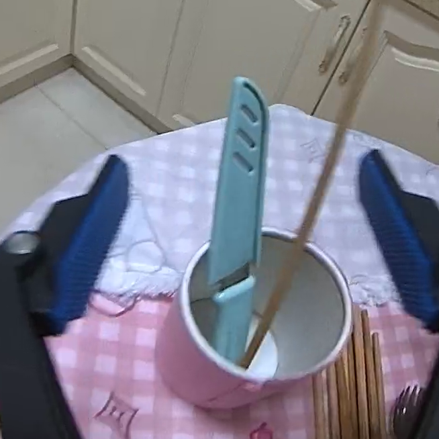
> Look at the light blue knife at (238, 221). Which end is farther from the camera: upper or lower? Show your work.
Ends: upper (250, 78); lower (225, 361)
Axis, lower to upper (right, down, forward): [0.07, -0.90, -0.42]
Result: Lower.
